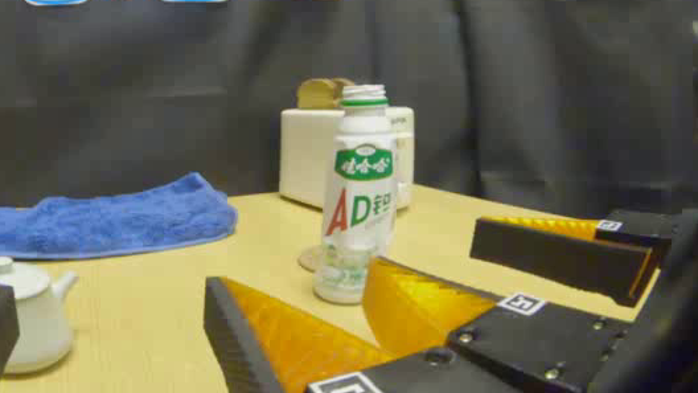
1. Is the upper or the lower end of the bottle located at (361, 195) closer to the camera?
the upper end
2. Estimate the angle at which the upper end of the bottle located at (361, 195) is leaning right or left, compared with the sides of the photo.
right by 8°
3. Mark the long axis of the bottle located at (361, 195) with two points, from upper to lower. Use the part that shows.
(368, 85) and (338, 303)
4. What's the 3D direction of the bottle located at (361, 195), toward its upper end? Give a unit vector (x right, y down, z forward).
[0.08, -0.96, -0.28]
